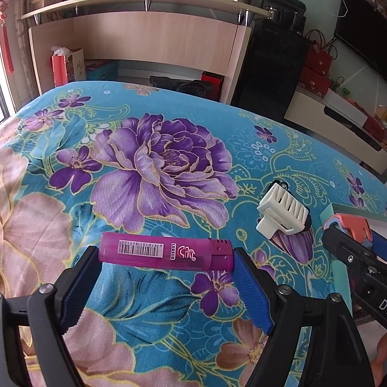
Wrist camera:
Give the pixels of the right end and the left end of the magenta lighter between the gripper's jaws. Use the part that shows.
(233, 256) and (99, 246)
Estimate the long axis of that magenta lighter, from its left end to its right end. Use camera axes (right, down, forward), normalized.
[0.98, 0.09, 0.17]
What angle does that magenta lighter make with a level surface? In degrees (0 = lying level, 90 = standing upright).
2°
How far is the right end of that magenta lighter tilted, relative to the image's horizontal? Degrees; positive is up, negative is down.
-4
